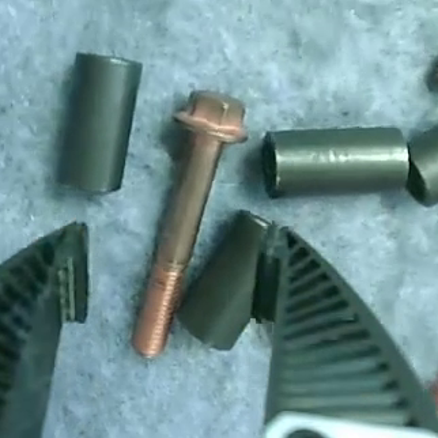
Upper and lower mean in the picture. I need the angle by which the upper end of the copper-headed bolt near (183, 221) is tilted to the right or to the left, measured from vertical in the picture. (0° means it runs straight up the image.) Right by 16°.
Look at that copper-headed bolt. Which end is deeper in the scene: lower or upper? Lower.
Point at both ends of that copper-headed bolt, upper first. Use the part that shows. (221, 94) and (144, 355)
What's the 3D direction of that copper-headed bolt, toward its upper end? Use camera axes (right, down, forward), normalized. (0.29, -0.90, -0.34)
